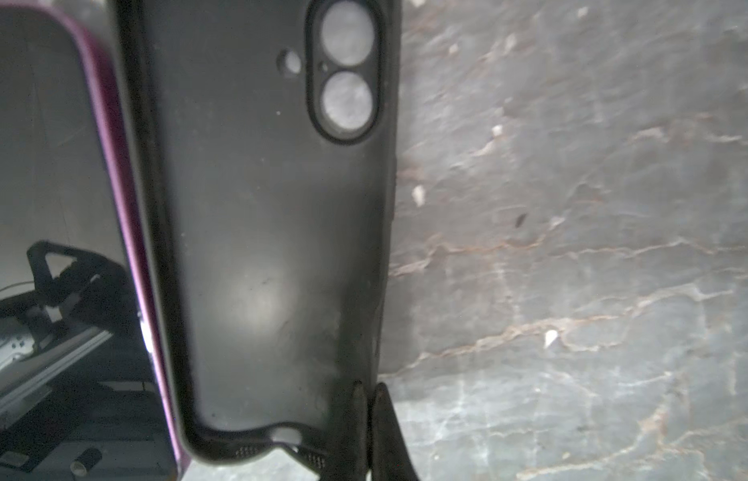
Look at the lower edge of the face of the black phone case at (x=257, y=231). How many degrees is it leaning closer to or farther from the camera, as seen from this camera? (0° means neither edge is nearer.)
12° farther from the camera

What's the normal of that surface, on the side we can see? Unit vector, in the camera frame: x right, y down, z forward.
x=0.06, y=0.22, z=-0.97

